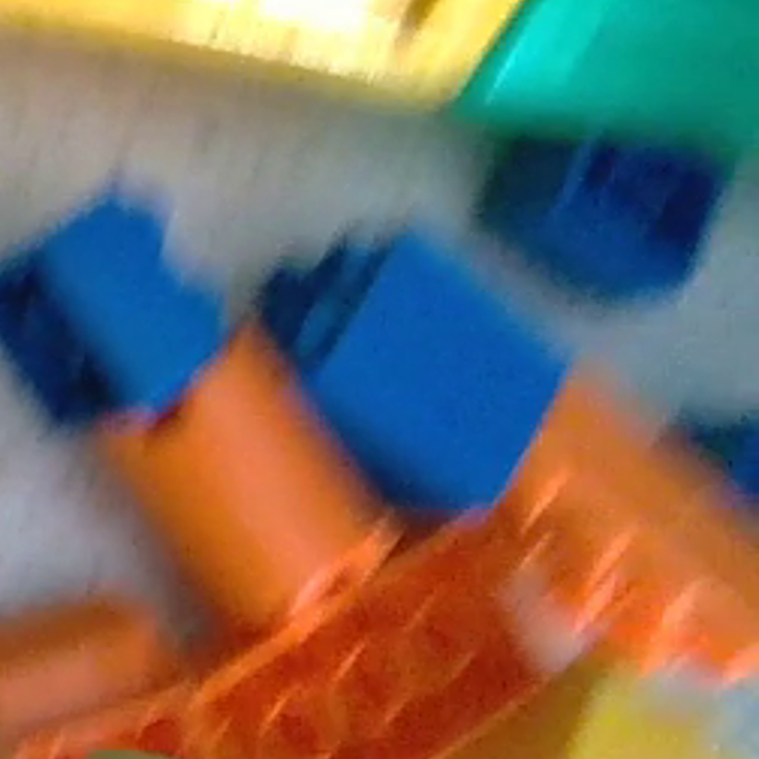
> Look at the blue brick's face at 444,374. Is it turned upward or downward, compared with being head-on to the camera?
up
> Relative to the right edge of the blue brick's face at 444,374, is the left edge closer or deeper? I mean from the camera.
closer
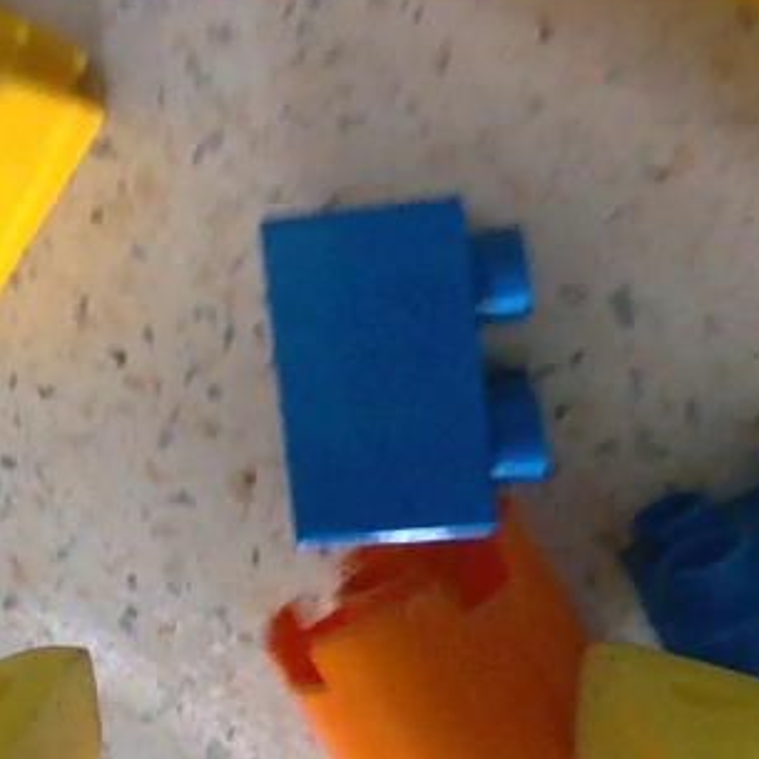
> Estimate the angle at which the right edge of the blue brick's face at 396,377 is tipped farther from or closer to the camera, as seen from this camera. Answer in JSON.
{"direction": "closer", "degrees": 5}
